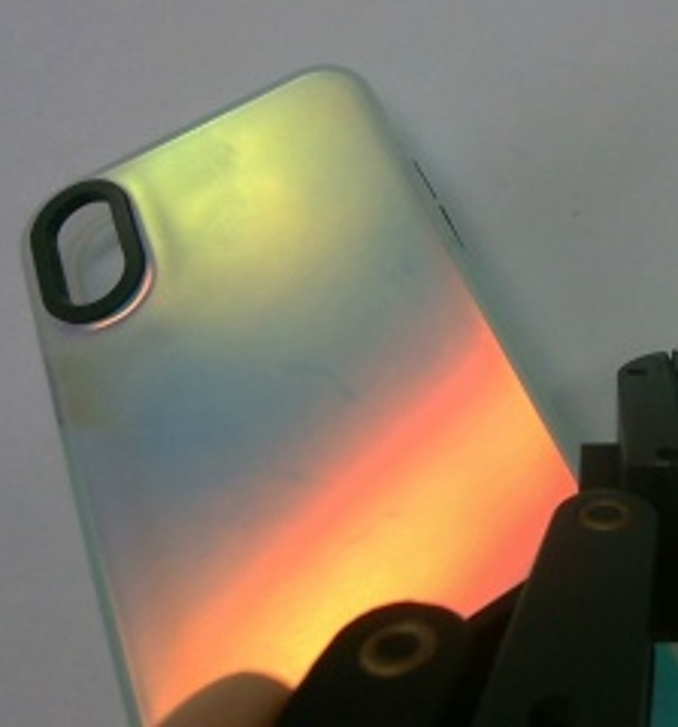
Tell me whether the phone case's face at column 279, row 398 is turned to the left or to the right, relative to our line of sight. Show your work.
Normal (right, down, forward): (-0.41, -0.35, -0.84)
Result: To the left.
